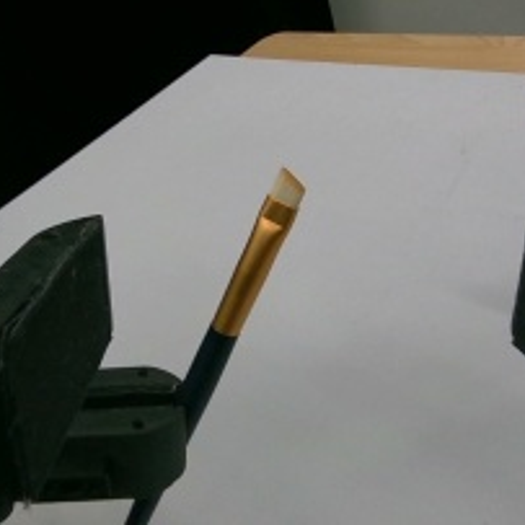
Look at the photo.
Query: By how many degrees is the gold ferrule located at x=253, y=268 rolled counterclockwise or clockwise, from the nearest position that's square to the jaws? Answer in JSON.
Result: {"direction": "CW", "degrees": 22}
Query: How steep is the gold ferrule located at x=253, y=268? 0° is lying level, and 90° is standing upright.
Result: 45°
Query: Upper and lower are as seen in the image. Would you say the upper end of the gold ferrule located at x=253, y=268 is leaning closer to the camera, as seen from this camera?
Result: yep
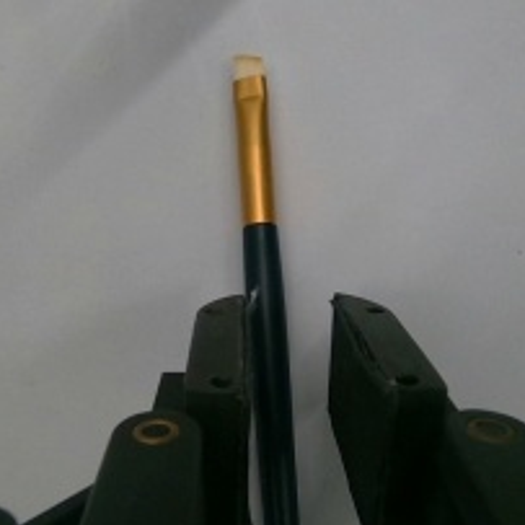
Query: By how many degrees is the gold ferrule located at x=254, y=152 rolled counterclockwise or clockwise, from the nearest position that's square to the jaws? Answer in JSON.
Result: {"direction": "CCW", "degrees": 4}
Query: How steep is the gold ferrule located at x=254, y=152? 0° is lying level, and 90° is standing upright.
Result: 1°
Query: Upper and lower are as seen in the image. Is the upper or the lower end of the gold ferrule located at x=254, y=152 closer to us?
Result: the lower end
